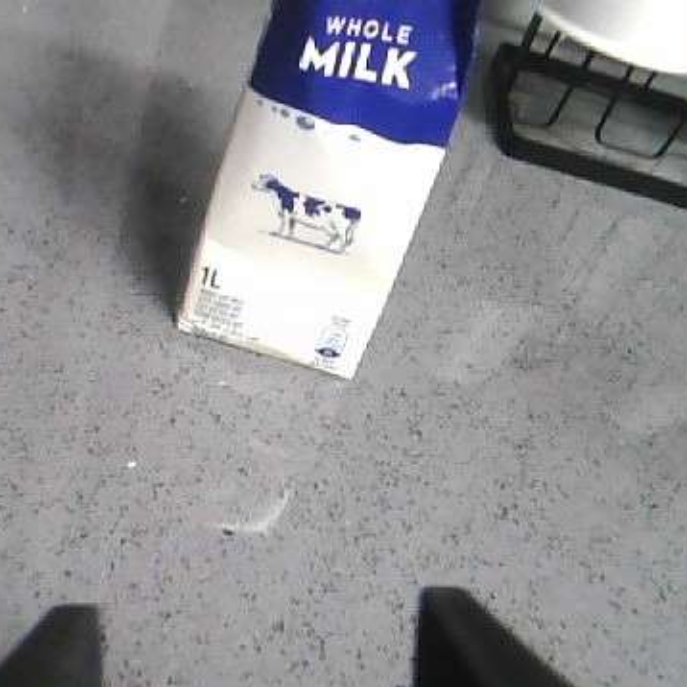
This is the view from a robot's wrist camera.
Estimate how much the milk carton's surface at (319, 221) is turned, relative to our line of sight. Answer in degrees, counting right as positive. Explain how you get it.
Normal (right, down, forward): (-0.06, 0.68, -0.73)
Result: -5
